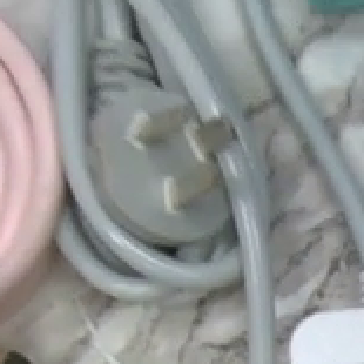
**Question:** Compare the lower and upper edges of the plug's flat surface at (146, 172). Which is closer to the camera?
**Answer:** lower

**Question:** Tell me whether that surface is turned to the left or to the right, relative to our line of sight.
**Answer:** right

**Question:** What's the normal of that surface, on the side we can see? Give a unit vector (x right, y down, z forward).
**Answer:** (0.35, -0.23, -0.91)

